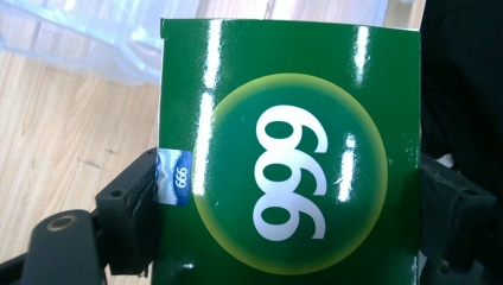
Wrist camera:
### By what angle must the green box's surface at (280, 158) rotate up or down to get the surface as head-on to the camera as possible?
Turn it 4° up

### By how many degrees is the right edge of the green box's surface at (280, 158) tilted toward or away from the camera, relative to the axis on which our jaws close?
2° toward the camera

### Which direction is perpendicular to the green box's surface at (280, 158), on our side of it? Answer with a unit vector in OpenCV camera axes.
(-0.03, 0.00, -1.00)

